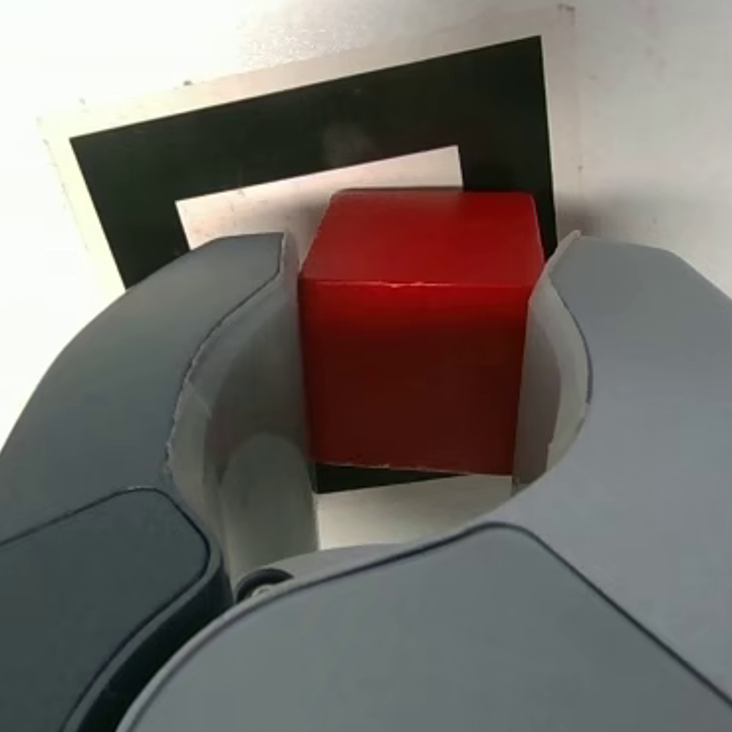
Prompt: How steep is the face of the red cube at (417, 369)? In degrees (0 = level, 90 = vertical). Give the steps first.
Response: Normal (right, down, forward): (-0.13, 0.46, -0.88)
Up: (0.01, 0.55, -0.83)
Result: 10 degrees

